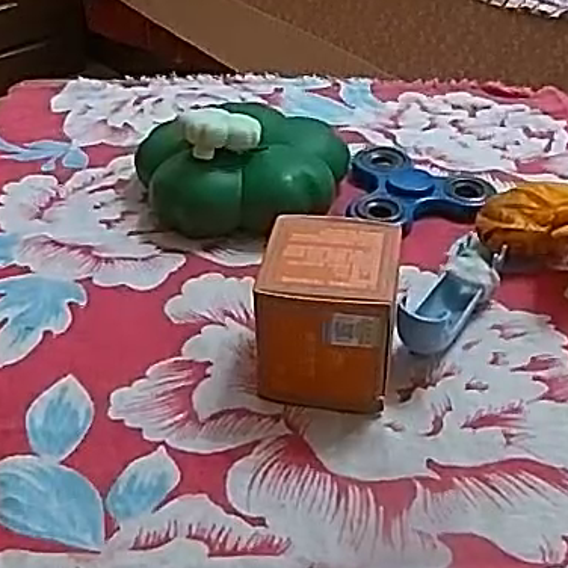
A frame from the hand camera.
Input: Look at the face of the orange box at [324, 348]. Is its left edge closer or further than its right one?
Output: further
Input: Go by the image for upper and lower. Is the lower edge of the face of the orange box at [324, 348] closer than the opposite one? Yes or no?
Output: no
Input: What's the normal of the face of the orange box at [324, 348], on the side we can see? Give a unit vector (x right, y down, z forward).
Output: x=-0.18, y=0.51, z=-0.84
